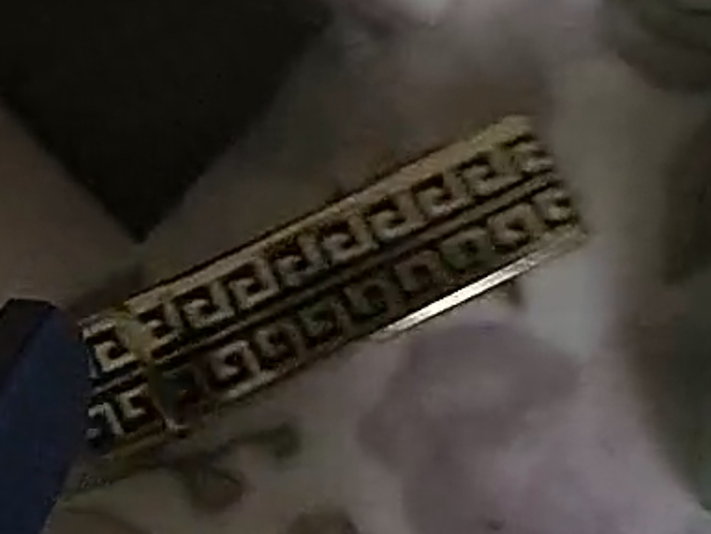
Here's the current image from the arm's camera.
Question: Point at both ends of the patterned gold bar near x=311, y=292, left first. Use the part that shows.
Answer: x=63, y=410 and x=558, y=166

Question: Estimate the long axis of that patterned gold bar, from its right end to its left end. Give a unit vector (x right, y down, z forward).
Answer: x=-0.89, y=0.45, z=0.04

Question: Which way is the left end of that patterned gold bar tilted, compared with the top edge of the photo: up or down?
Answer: down

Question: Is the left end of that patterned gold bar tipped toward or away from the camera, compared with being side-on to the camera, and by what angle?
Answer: away by 5°

